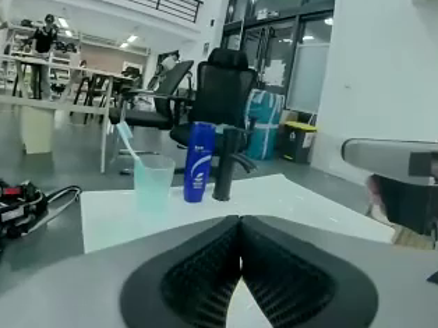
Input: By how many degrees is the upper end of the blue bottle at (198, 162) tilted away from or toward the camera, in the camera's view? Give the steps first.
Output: Ends: upper (204, 122); lower (192, 202)
Axis, lower to upper (right, down, forward): (0.16, -0.94, -0.29)
Result: toward by 18 deg
